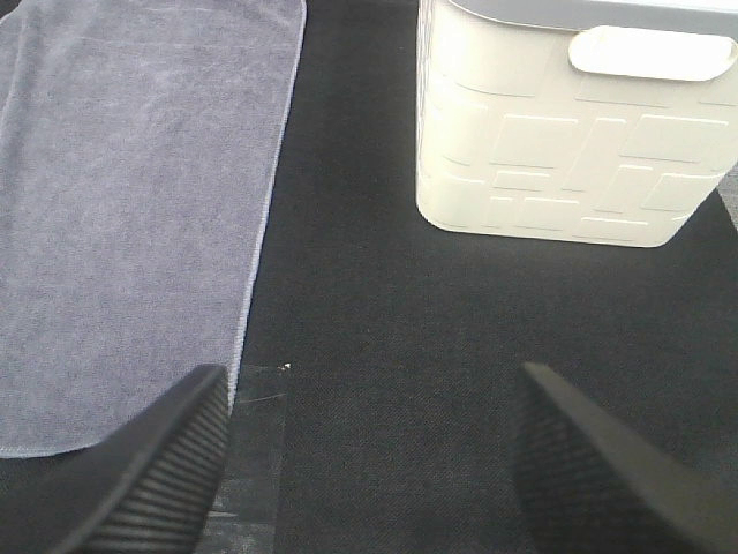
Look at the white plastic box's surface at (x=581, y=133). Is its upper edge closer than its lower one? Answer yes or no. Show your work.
Normal (right, down, forward): [-0.09, 0.85, -0.52]
Result: yes

